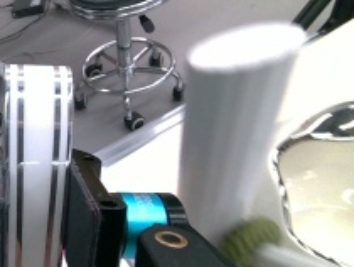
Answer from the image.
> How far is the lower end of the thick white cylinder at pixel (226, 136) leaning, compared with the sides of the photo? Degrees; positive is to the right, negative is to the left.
-11
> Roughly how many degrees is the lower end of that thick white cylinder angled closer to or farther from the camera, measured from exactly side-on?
Farther from the camera by 43 degrees.
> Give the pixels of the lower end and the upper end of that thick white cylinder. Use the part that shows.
(206, 240) and (247, 22)
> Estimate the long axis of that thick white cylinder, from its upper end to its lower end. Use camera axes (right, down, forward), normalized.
x=-0.04, y=0.77, z=0.64
